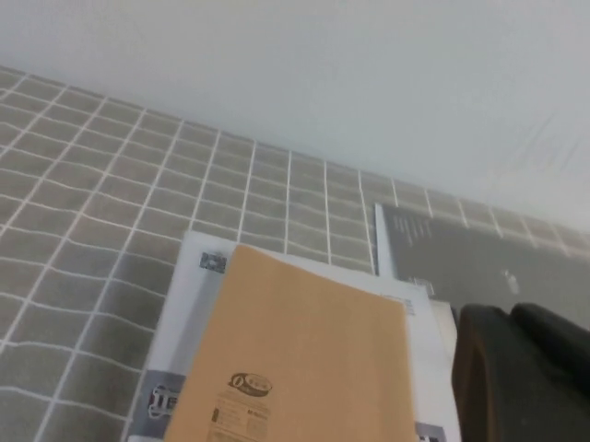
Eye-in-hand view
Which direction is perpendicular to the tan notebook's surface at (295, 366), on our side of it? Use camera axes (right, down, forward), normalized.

x=0.34, y=-0.78, z=-0.52

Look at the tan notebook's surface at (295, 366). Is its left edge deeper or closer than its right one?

Closer.

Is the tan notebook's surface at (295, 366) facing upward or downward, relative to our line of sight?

Up.

